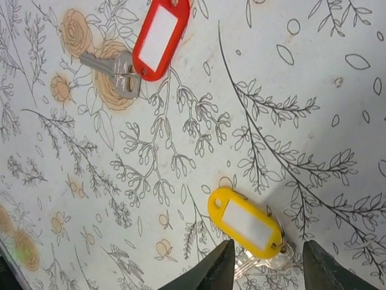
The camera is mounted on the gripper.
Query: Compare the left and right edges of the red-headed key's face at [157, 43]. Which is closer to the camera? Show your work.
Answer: Normal (right, down, forward): x=-0.60, y=0.09, z=-0.80
Result: right
